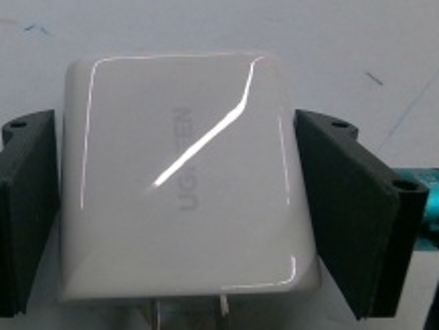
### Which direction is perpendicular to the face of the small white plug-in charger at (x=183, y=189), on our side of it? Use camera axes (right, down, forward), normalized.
[0.18, -0.31, -0.93]

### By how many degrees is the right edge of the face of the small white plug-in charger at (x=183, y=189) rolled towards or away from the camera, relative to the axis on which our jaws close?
0°.

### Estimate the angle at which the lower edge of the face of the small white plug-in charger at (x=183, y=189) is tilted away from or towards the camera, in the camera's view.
15° towards.

